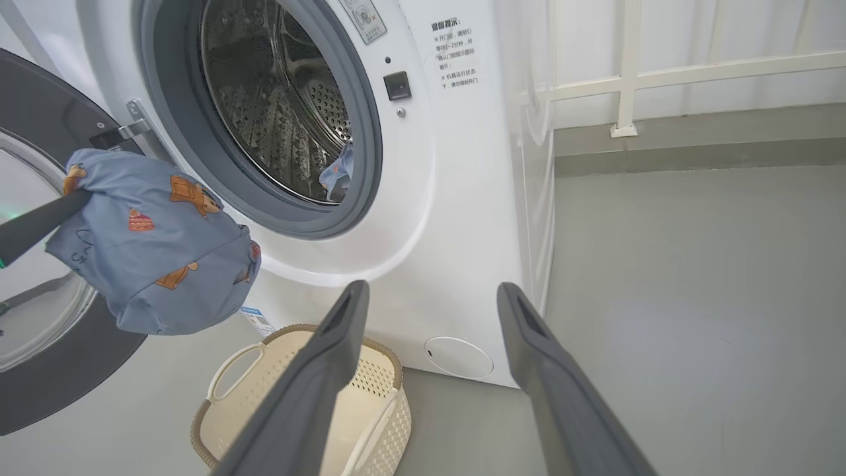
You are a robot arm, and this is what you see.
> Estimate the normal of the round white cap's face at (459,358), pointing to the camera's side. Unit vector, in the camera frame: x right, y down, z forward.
x=-0.33, y=0.62, z=-0.71
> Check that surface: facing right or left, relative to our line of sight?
Left.
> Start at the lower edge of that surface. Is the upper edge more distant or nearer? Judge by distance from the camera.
Nearer.
